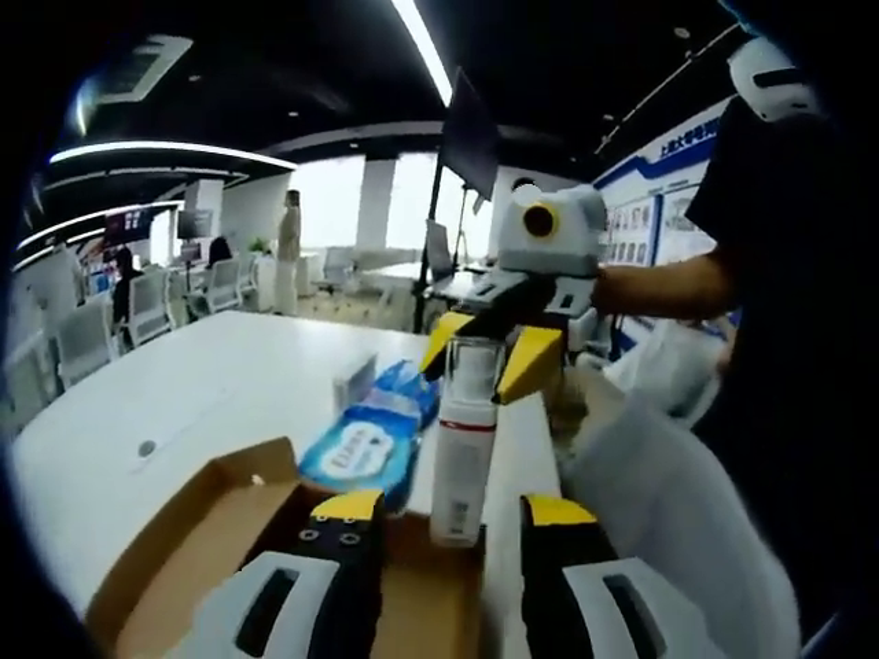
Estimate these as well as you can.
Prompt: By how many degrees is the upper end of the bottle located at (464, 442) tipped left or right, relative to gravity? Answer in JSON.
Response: {"direction": "left", "degrees": 3}

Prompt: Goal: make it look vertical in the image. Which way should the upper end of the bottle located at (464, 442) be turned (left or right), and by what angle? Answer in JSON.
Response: {"turn": "left", "degrees": 7}

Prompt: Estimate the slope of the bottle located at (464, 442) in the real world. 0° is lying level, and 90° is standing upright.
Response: 71°

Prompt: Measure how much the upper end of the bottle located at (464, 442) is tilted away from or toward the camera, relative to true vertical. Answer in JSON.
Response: {"direction": "away", "degrees": 18}

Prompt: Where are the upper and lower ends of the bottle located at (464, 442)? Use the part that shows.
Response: (476, 337) and (451, 546)

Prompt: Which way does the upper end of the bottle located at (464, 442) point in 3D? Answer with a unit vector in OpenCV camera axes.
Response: (0.10, -0.99, 0.03)

